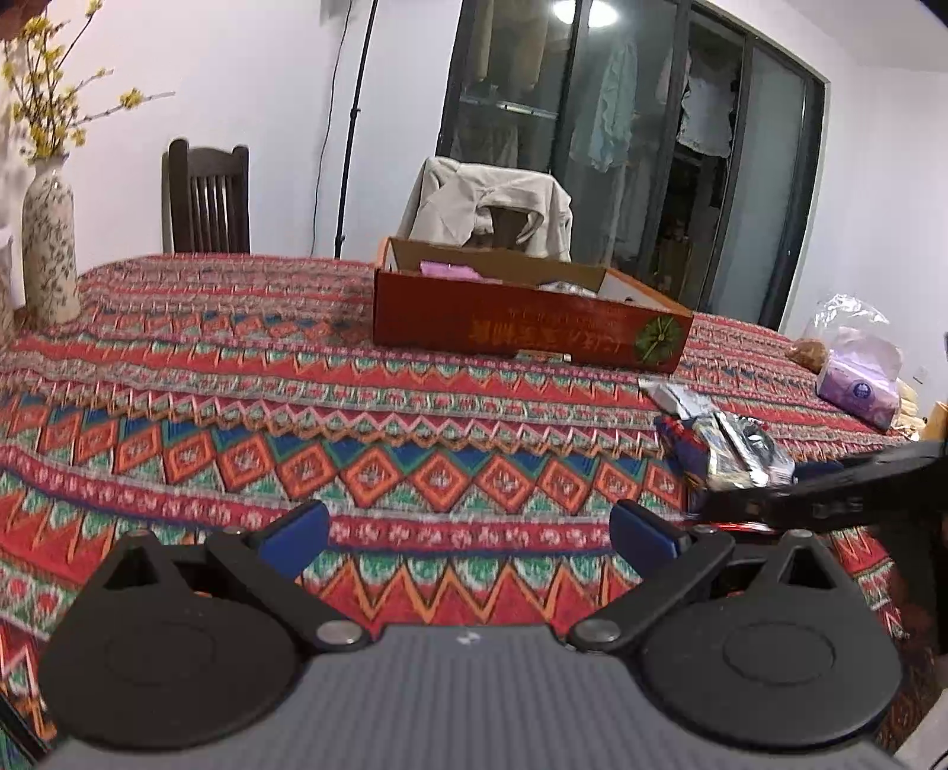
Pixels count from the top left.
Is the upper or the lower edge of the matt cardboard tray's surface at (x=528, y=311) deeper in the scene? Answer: The lower edge.
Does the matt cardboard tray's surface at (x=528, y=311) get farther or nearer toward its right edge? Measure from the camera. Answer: Farther.
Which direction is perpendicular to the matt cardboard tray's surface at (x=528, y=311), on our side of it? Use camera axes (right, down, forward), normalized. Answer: (0.15, 0.49, -0.86)
